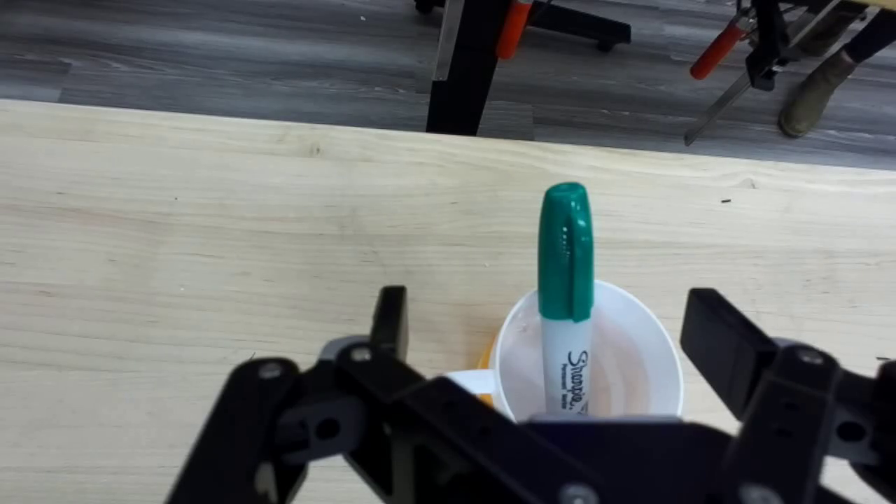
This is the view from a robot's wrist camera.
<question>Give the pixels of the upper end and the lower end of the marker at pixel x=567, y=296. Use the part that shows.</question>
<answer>x=569, y=183 and x=565, y=414</answer>
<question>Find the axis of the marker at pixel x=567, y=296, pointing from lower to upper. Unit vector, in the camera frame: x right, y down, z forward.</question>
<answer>x=-0.08, y=-0.91, z=-0.41</answer>
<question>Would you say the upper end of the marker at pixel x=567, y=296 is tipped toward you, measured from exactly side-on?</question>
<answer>yes</answer>
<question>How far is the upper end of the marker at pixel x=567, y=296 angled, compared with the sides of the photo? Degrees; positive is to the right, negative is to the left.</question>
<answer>1</answer>
